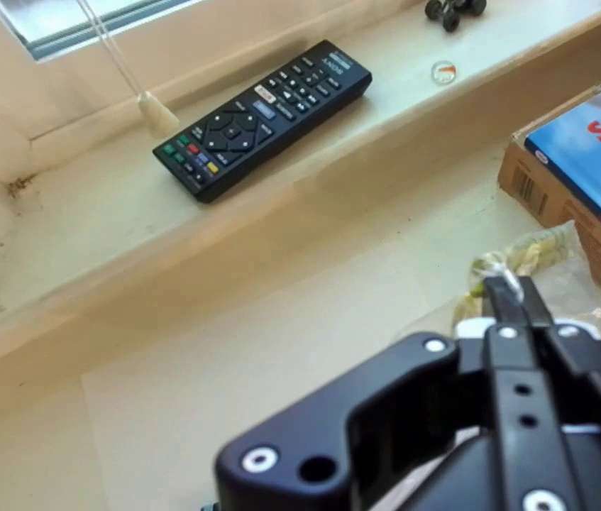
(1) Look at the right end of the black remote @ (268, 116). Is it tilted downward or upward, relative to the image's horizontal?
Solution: Up.
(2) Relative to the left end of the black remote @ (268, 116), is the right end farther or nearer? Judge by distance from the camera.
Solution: Farther.
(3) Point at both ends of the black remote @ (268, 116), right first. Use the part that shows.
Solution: (359, 54) and (176, 181)
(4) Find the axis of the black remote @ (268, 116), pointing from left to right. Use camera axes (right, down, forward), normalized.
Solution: (0.76, -0.63, 0.16)
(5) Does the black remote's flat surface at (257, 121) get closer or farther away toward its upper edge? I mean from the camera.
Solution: Farther away.
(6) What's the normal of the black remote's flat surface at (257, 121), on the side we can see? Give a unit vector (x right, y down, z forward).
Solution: (-0.19, -0.45, -0.87)
